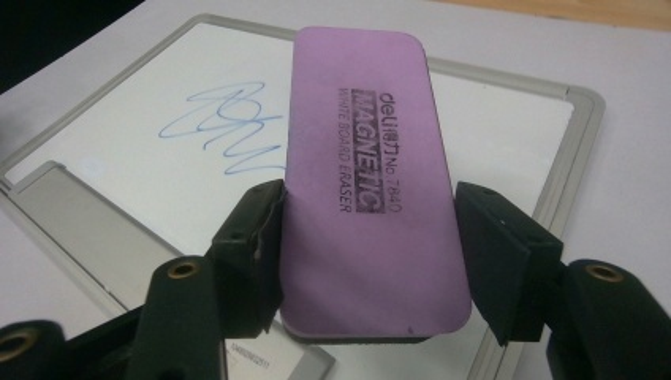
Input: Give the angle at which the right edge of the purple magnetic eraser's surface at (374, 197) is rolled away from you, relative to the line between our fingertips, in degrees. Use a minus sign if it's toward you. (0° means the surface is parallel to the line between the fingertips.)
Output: 3
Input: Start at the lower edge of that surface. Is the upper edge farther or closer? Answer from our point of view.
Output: Farther.
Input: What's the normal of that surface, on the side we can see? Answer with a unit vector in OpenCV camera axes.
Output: (0.06, -0.44, -0.90)
